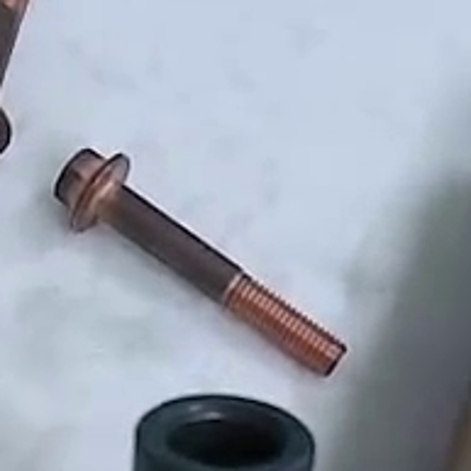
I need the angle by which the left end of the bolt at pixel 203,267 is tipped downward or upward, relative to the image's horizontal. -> 36° up
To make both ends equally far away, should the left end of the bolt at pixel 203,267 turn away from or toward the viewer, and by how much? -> turn it 11° toward the viewer
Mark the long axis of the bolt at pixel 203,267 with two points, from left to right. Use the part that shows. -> 64,167 and 338,363
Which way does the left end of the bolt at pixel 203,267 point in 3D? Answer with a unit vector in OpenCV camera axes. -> [-0.80, -0.57, 0.18]
